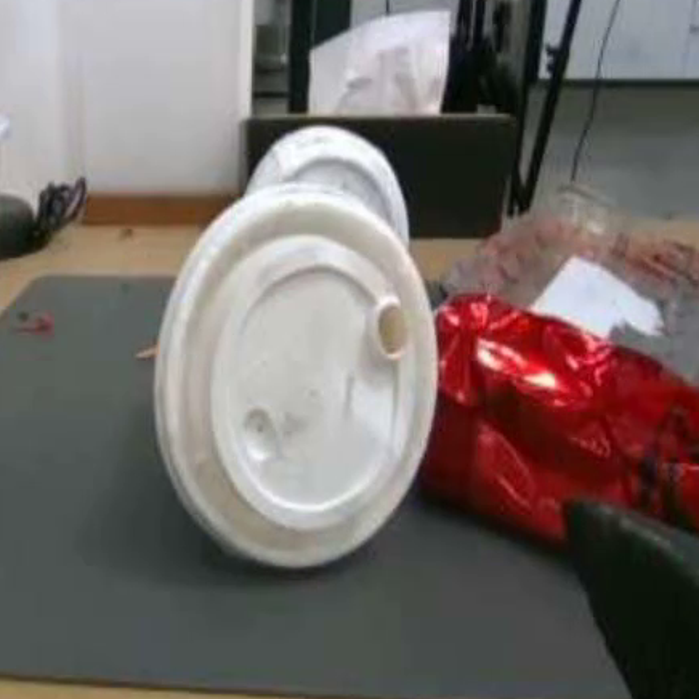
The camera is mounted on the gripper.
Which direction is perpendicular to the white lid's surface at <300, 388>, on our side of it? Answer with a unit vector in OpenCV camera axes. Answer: x=0.37, y=0.08, z=-0.92
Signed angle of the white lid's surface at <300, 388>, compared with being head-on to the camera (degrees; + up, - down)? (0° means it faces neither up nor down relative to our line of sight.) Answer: -7
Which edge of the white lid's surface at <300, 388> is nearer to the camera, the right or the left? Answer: the left edge
